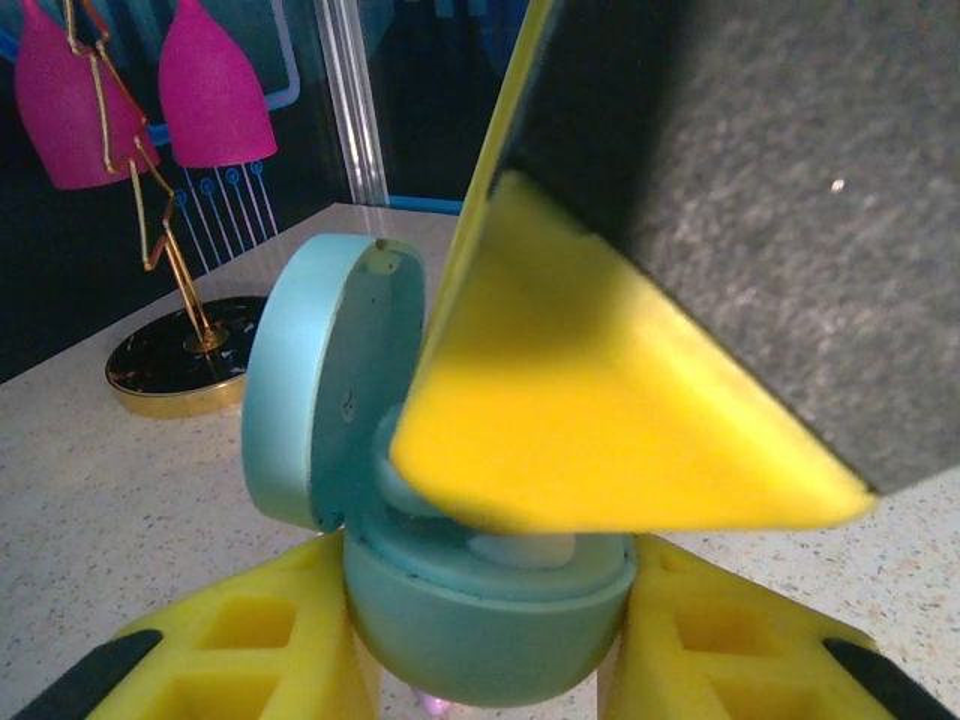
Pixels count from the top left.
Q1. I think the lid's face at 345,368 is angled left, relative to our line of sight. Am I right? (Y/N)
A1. N

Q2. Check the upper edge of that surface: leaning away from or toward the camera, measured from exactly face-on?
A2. toward the camera

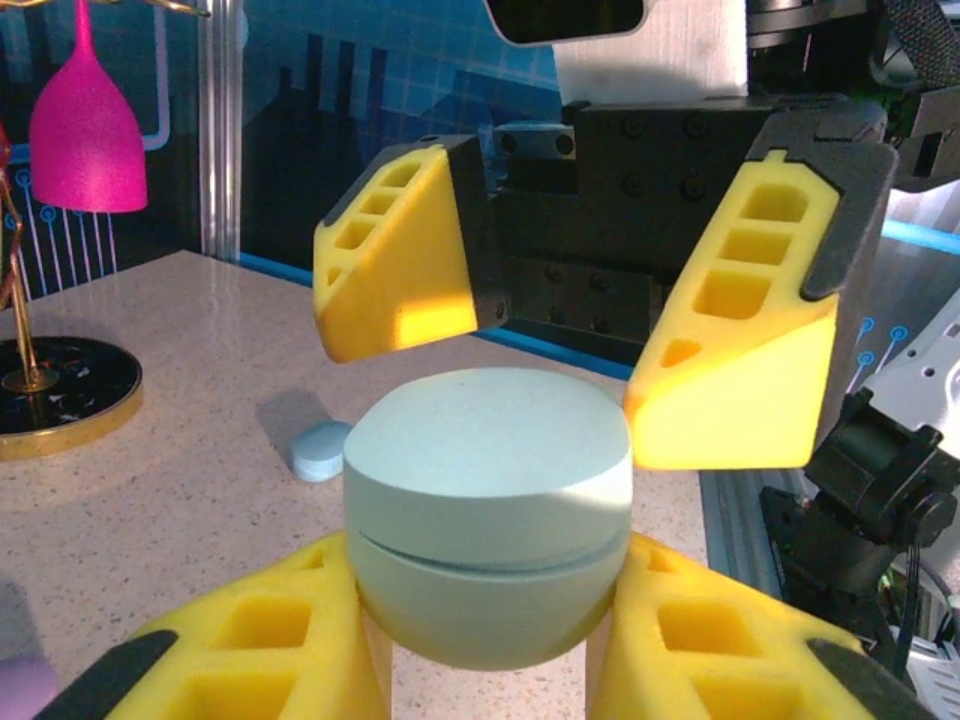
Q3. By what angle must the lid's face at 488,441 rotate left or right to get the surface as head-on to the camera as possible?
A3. turn it right by 1 deg

